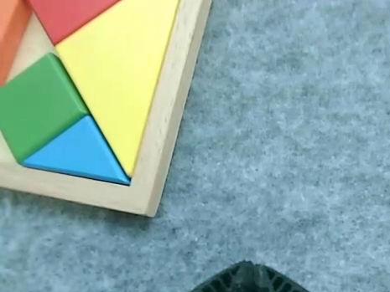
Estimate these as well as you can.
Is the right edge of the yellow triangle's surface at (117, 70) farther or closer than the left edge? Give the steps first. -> Normal (right, down, forward): [-0.33, -0.30, -0.90]
Result: closer
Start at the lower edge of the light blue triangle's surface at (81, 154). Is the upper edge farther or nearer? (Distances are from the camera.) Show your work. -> Normal (right, down, forward): [-0.35, -0.30, -0.89]
Result: farther
